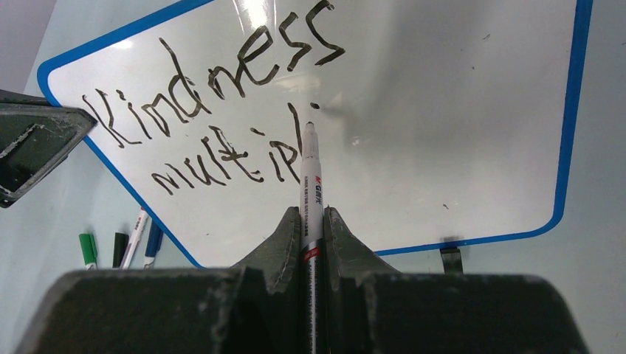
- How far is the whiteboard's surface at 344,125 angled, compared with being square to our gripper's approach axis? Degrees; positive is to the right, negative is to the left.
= -8
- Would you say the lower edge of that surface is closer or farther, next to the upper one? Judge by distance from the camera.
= farther
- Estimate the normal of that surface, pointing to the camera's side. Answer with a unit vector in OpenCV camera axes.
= (-0.14, 0.60, -0.78)
